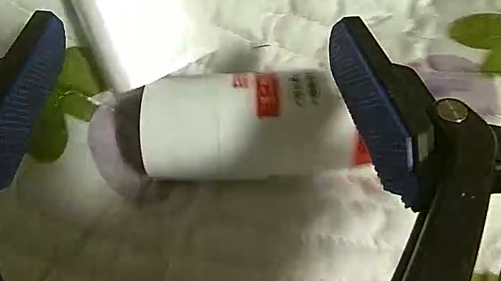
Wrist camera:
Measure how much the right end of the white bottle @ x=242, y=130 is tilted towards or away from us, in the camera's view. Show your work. Ends: right x=367, y=117; left x=115, y=130
Axis, left to right (right, down, forward): [1.00, -0.05, -0.02]
Result: 2° towards
